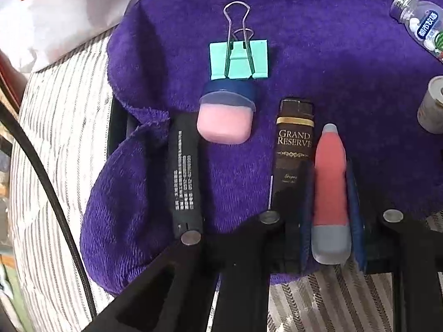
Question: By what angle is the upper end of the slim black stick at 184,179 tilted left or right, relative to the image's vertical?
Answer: 2° left

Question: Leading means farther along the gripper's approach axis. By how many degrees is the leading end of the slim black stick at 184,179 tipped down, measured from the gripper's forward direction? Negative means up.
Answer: -45

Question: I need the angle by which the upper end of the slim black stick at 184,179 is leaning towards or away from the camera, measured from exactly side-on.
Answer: 16° away from the camera

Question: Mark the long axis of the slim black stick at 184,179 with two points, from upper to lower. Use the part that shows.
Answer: 185,112 and 190,246

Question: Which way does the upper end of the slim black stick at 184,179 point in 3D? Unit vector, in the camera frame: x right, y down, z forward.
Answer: [-0.05, -0.95, 0.31]

